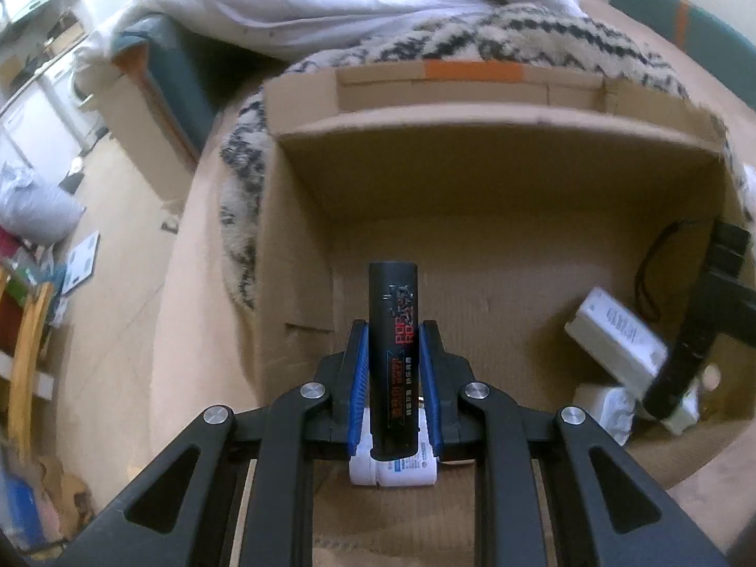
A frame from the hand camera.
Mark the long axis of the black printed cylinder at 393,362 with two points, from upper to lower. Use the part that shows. 394,261 and 392,462
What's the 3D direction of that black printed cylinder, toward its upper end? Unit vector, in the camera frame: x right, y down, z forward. (0.02, -0.99, 0.11)
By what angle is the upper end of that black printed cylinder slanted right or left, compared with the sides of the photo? Right by 1 deg.
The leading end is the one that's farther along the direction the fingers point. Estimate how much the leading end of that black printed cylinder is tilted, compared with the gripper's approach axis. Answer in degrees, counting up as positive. 62
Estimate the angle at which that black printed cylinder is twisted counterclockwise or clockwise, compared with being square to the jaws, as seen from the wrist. 0 deg.
